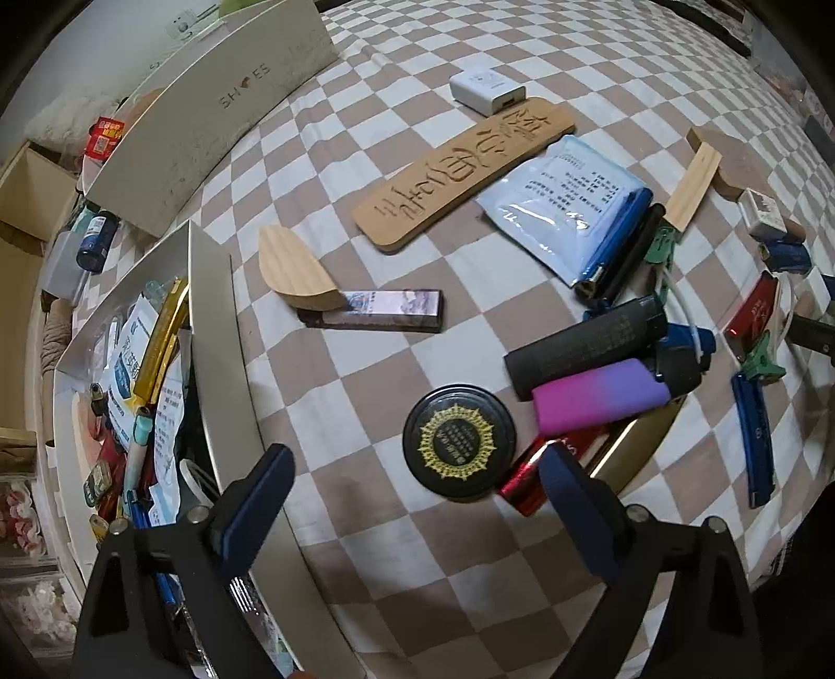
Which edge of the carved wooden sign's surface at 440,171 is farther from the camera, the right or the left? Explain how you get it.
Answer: Normal (right, down, forward): x=-0.22, y=-0.21, z=-0.95
Result: left
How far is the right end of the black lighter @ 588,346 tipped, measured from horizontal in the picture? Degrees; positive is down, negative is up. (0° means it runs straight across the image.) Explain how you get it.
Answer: Ends: right 665,314; left 508,376
Result: -22
